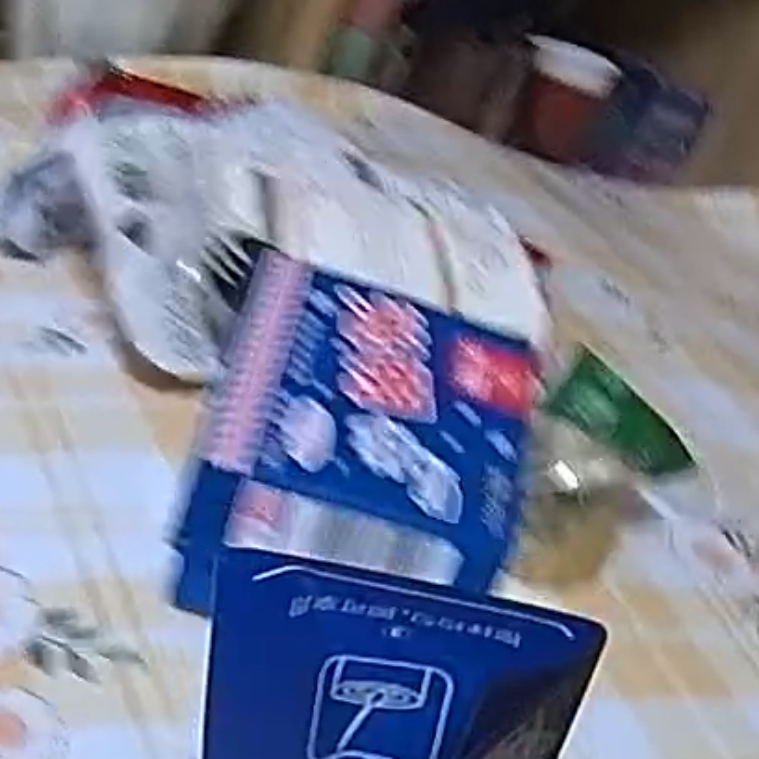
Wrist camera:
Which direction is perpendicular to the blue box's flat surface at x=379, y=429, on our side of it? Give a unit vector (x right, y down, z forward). x=0.31, y=-0.67, z=-0.68
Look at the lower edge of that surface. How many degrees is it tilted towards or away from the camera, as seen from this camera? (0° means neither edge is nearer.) Towards by 42°
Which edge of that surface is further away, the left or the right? Right
